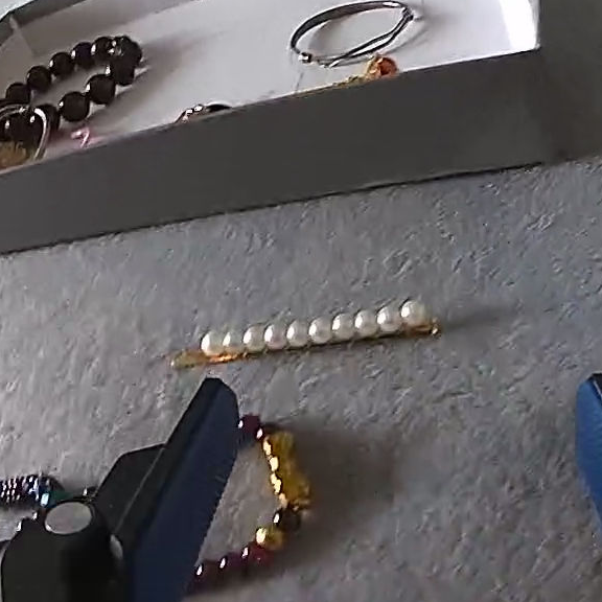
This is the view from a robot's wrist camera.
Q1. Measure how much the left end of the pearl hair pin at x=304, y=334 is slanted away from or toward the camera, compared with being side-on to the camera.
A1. Away from the camera by 18°.

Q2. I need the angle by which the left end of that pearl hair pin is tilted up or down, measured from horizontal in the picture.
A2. Down by 8°.

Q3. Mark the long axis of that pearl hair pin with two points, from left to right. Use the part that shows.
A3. x=171, y=351 and x=437, y=314

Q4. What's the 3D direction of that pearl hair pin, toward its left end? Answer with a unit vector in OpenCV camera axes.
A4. x=-0.95, y=0.15, z=0.29

